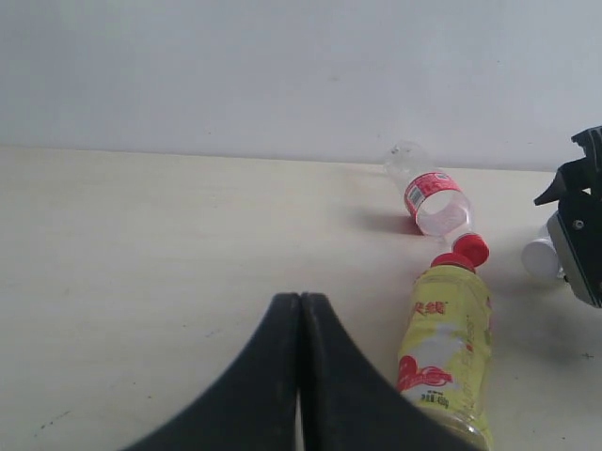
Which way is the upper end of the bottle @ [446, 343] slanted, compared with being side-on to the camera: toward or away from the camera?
Away from the camera.

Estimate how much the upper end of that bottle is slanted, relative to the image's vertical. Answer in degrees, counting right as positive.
2

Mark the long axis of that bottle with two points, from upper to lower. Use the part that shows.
[450, 253] and [442, 443]

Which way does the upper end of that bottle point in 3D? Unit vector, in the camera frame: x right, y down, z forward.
(0.29, -0.49, 0.82)

